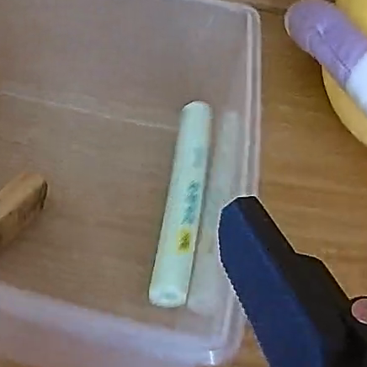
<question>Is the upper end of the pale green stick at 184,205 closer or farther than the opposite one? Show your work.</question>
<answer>Ends: upper 199,101; lower 165,308
Axis, lower to upper (right, down, forward): (0.12, -0.77, 0.62)
Result: farther</answer>
